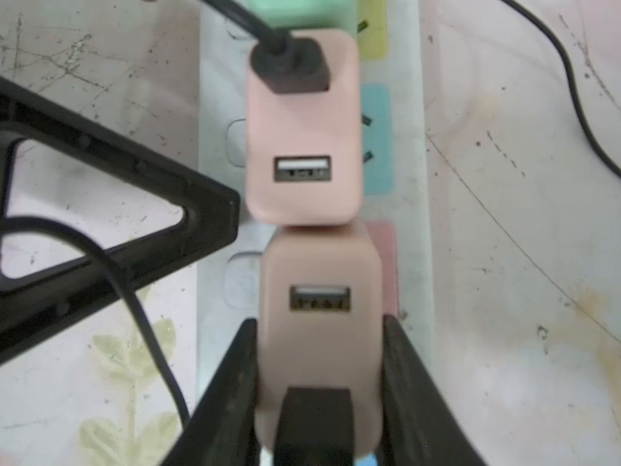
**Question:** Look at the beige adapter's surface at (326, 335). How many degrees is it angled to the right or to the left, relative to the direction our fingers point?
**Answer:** 4° to the left

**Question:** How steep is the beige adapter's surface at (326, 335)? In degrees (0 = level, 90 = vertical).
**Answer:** 1°

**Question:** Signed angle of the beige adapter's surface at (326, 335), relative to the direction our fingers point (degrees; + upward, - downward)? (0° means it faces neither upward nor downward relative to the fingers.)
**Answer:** 34

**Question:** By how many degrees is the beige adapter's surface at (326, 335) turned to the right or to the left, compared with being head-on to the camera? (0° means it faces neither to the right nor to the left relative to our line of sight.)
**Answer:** 2° to the left

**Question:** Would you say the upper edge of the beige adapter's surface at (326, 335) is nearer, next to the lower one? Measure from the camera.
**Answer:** Yes

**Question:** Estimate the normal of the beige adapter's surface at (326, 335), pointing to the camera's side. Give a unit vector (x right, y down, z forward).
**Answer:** x=-0.08, y=0.13, z=-0.99

